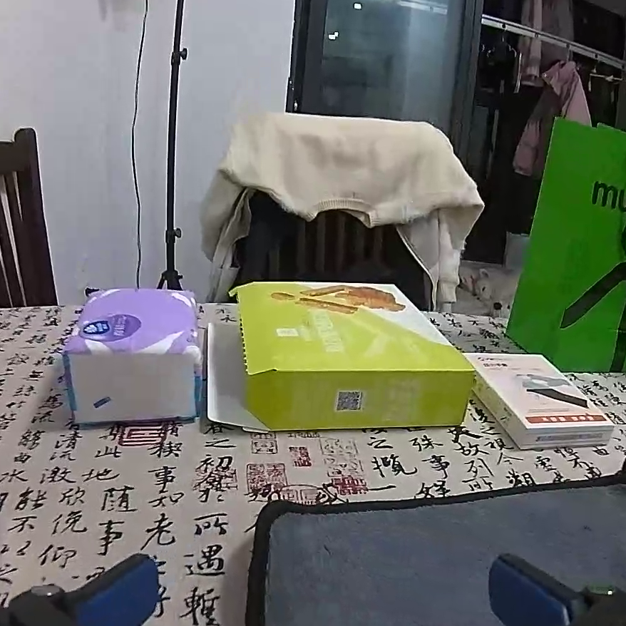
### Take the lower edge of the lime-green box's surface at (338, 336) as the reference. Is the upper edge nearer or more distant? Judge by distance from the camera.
More distant

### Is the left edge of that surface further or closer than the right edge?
Closer

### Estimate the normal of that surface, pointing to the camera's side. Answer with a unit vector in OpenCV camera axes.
(0.08, -0.93, -0.36)

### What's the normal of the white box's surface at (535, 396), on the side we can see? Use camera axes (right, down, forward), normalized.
(0.07, -0.93, -0.36)

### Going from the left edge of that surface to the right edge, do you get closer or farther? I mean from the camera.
Farther

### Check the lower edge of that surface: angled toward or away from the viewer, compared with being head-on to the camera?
Toward

